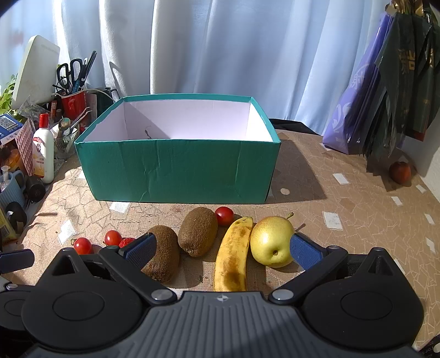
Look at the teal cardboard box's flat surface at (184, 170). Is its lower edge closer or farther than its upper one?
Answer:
farther
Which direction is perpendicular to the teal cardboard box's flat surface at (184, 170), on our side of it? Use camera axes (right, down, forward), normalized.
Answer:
x=0.04, y=0.63, z=-0.78
